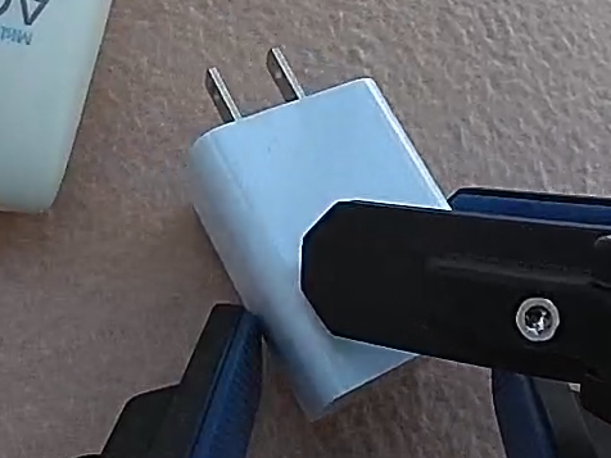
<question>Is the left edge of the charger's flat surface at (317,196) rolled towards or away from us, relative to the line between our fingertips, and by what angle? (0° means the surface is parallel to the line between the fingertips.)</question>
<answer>towards us by 18 deg</answer>
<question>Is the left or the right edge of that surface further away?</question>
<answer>the right edge</answer>
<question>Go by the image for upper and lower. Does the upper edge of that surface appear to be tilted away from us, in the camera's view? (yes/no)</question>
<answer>yes</answer>
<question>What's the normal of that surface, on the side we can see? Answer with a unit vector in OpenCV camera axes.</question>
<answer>(0.24, -0.23, -0.94)</answer>
